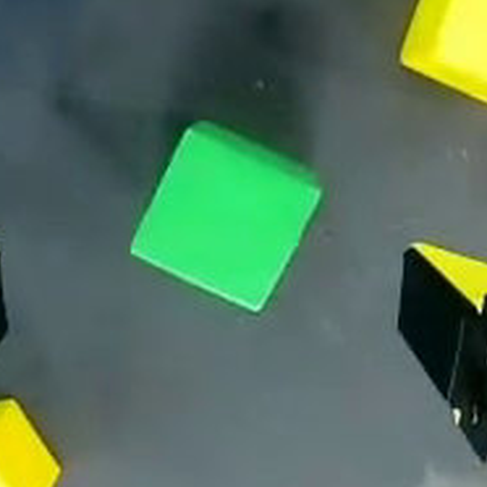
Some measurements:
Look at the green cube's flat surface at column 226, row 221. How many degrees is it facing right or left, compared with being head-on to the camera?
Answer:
4 degrees left.
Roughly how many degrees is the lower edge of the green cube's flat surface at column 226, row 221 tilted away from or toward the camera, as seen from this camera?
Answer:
14 degrees away from the camera.
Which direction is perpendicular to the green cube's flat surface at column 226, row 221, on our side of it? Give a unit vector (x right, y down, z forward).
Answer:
[-0.03, 0.27, -0.96]
